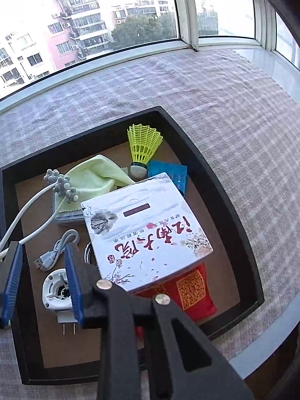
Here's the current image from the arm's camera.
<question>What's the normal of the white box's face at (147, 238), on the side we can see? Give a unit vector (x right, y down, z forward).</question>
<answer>x=0.07, y=-0.57, z=-0.82</answer>
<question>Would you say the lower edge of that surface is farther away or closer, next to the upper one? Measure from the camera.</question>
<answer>Closer</answer>
